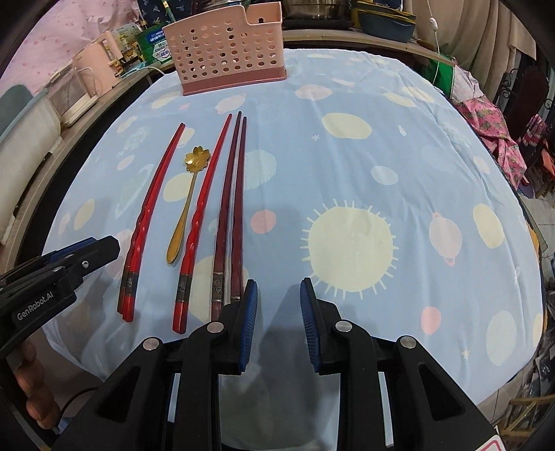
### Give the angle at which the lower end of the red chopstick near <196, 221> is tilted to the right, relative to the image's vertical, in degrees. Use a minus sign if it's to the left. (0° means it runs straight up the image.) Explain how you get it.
Ends: lower <178, 333>; upper <231, 114>
Result: -14

